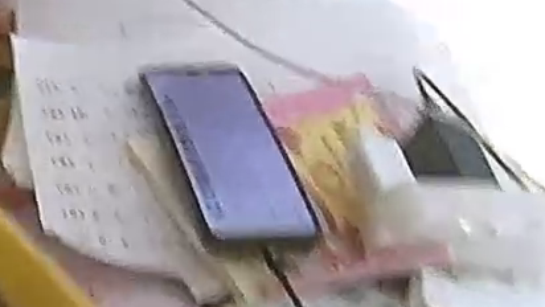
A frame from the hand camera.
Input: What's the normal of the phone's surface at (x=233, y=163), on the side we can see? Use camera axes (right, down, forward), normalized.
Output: [0.21, -0.77, -0.61]
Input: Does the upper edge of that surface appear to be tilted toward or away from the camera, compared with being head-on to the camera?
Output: Away
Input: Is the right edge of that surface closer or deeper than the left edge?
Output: Deeper
